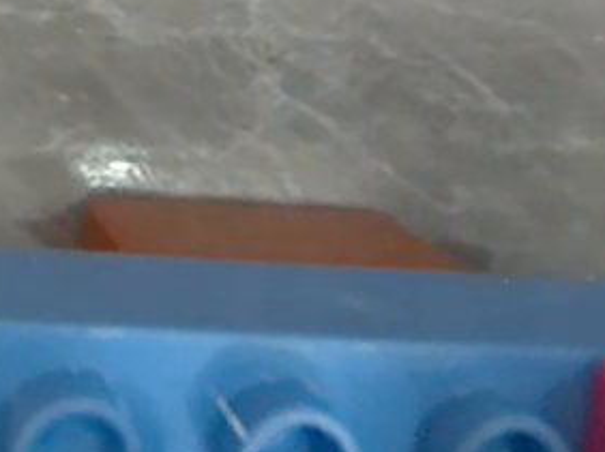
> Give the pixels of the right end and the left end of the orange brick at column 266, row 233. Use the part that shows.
column 465, row 248 and column 76, row 219
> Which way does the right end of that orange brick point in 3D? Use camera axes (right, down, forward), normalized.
(0.93, 0.06, 0.36)
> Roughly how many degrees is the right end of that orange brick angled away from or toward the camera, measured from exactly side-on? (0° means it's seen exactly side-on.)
away by 20°
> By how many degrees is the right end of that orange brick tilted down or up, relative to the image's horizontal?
down by 4°
